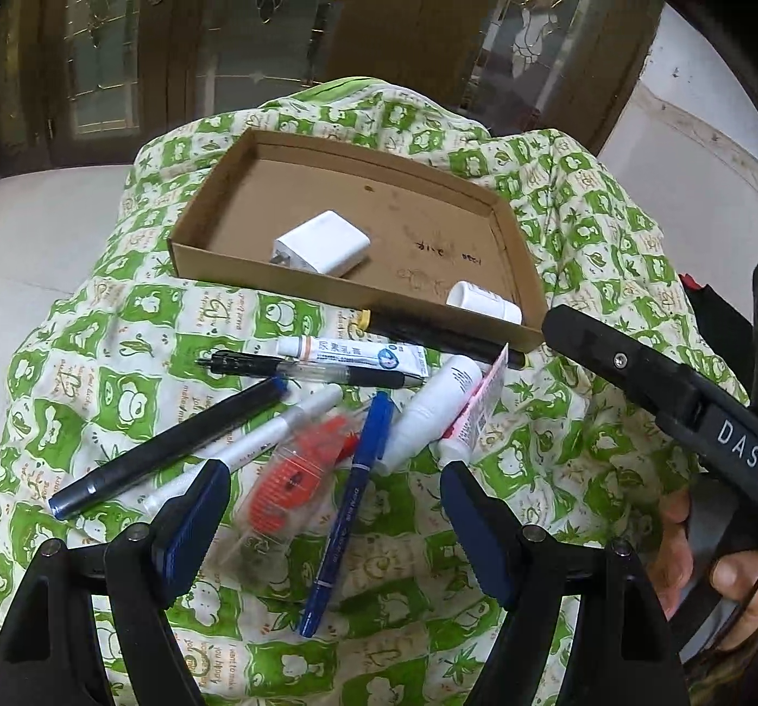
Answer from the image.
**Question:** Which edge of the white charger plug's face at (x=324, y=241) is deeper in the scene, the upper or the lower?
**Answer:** upper

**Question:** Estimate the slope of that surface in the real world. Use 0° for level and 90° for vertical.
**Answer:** 8 degrees

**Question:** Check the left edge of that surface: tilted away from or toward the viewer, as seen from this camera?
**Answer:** toward

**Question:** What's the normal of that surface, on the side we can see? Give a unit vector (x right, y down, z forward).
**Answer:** x=0.33, y=-0.42, z=-0.84

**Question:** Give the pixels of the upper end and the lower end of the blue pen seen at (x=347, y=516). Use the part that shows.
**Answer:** (x=385, y=392) and (x=303, y=636)

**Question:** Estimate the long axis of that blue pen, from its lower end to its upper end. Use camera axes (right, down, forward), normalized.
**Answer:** x=0.24, y=-0.77, z=0.60

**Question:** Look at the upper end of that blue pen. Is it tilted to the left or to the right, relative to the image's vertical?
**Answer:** right

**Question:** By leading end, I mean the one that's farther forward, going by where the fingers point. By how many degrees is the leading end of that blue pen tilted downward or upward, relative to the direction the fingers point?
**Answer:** 42 degrees up

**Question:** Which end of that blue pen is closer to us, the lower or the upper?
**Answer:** lower

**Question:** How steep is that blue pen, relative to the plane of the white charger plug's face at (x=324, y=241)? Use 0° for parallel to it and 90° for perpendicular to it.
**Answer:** 6 degrees

